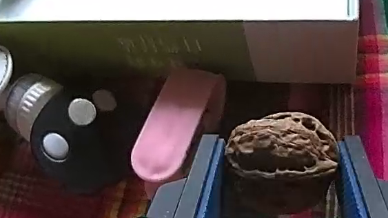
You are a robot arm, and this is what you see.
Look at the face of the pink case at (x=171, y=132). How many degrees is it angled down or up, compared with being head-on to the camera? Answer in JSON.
{"direction": "up", "degrees": 32}
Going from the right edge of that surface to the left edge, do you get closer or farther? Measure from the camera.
Farther
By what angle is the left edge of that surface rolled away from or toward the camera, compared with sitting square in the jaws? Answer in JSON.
{"direction": "away", "degrees": 5}
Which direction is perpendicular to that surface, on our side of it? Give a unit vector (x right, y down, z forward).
(-0.23, -0.55, -0.80)
